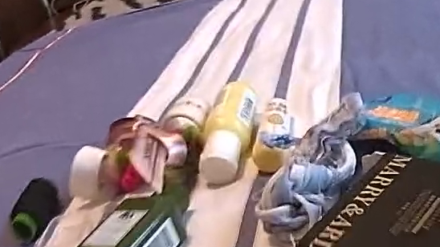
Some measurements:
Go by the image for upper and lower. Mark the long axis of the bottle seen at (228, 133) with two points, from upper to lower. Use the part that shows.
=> (243, 81) and (215, 186)
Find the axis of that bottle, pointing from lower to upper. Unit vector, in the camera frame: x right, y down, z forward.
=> [0.20, -0.69, 0.70]
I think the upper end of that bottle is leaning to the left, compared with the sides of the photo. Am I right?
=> nope
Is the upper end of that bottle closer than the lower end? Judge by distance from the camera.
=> nope
